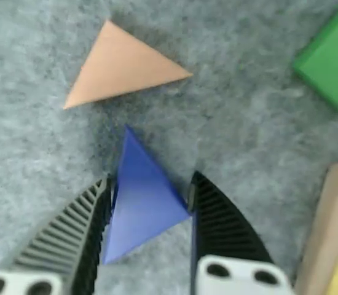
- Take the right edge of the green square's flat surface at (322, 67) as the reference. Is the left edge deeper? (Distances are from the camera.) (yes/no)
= no
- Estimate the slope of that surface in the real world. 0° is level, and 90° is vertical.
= 2 degrees
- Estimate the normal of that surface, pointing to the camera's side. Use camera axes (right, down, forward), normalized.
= (0.08, 0.32, -0.94)
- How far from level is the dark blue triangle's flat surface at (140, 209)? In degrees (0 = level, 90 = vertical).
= 5 degrees
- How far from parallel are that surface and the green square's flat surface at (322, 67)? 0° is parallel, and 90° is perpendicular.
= 4 degrees
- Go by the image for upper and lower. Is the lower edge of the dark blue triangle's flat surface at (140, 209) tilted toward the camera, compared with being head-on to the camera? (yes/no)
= no
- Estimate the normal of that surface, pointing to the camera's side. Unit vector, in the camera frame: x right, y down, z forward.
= (0.06, 0.26, -0.96)
